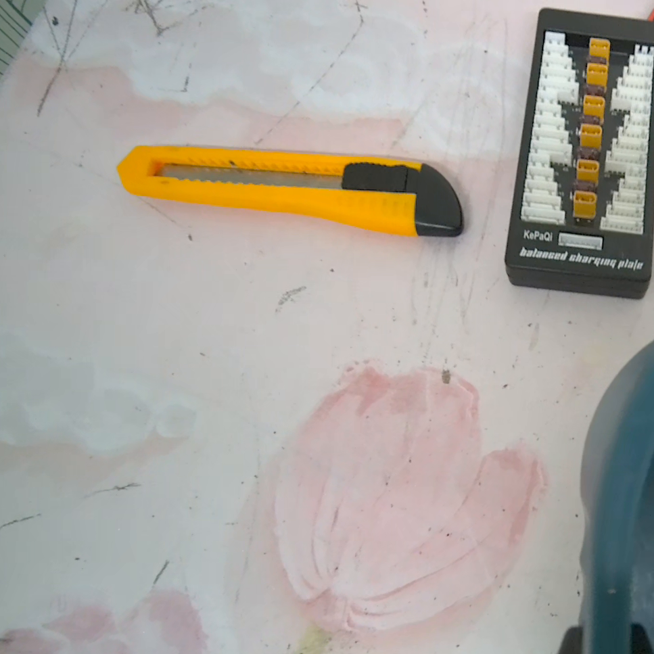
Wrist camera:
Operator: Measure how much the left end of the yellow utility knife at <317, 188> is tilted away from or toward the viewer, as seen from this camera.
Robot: Away by 37°.
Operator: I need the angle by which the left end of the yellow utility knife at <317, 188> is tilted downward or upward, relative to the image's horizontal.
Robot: Up by 7°.
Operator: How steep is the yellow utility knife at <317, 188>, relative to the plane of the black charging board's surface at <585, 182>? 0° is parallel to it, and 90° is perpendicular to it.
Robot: 2°.
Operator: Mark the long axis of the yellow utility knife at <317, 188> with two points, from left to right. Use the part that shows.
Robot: <117, 163> and <462, 206>
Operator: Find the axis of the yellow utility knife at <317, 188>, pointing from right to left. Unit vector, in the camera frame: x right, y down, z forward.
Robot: (-0.83, -0.09, 0.55)
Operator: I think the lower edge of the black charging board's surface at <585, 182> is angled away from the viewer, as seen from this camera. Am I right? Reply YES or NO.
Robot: NO
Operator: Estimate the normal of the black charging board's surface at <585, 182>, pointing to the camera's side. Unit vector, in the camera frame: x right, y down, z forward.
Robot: (-0.45, -0.38, -0.81)
